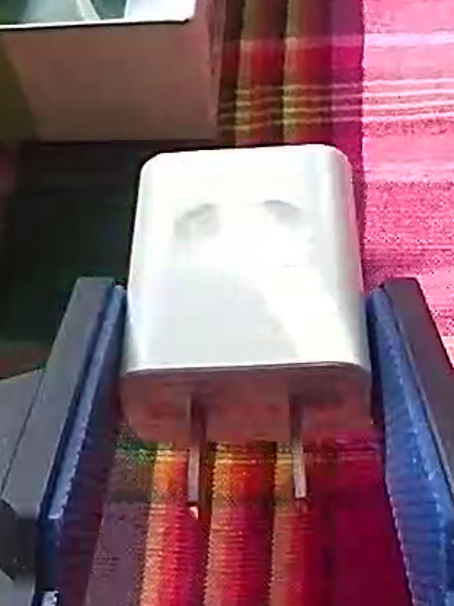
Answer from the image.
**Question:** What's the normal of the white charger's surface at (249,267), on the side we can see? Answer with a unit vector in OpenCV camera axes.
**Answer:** (-0.04, -0.48, -0.88)

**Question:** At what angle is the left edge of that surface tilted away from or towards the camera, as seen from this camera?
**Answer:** Away by 2°

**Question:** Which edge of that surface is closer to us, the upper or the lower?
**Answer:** Lower

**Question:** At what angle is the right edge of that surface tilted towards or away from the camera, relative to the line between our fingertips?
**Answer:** Towards by 2°

